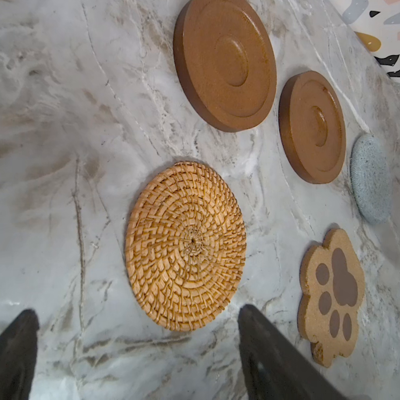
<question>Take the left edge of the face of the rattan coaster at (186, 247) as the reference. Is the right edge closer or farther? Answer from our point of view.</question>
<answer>farther</answer>
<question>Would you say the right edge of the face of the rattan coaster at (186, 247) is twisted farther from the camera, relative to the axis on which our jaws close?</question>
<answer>yes</answer>
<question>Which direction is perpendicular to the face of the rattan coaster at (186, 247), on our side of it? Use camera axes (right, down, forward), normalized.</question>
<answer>(0.69, -0.01, -0.72)</answer>
